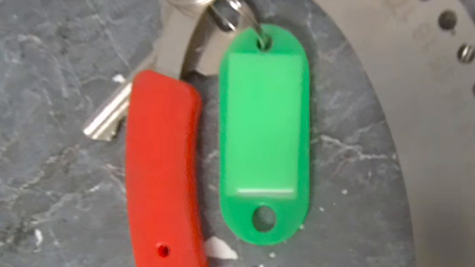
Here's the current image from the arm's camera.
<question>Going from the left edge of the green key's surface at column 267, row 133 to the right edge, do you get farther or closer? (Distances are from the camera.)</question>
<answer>Closer.</answer>
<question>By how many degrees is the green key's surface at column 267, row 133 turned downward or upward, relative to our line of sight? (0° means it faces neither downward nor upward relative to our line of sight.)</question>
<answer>Upward by 11°.</answer>
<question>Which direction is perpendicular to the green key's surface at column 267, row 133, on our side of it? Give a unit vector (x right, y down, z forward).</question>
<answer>(-0.32, -0.18, -0.93)</answer>
